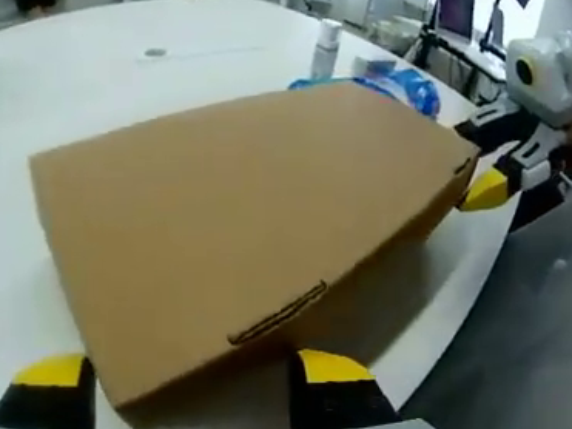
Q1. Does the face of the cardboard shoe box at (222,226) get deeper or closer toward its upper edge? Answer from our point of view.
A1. Deeper.

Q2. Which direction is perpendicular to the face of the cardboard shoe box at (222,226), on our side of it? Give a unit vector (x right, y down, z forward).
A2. x=0.19, y=-0.71, z=-0.68

